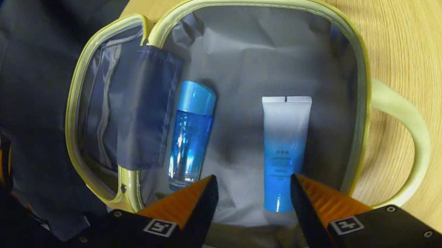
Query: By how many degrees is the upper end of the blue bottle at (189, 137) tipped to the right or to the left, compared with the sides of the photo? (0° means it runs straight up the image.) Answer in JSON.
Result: {"direction": "right", "degrees": 10}
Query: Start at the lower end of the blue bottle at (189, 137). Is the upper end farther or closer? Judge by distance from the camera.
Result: closer
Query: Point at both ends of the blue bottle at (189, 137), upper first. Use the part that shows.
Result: (201, 82) and (182, 192)
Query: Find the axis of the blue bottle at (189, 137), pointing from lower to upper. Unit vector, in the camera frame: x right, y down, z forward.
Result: x=0.19, y=-0.97, z=-0.15
